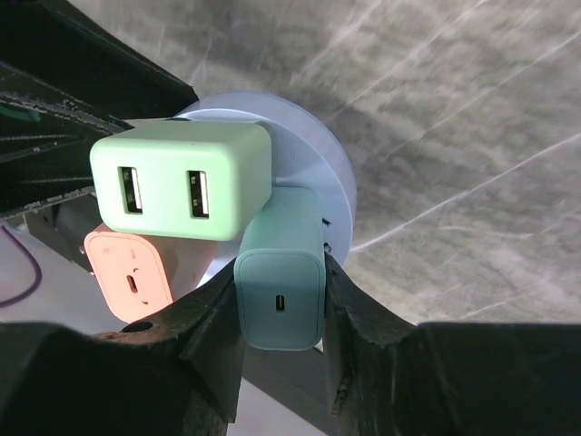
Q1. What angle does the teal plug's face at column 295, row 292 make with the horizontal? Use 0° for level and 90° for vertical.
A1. 22°

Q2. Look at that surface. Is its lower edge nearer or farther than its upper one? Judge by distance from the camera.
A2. Farther

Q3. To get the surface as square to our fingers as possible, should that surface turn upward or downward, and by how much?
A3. Turn it 23° down

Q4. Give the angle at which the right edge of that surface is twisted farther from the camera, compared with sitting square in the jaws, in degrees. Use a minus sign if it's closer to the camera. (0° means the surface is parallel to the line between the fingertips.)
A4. -2

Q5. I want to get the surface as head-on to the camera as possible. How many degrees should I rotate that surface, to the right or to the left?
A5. Turn it 3° right

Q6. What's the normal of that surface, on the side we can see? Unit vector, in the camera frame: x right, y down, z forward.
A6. x=-0.06, y=0.45, z=-0.89

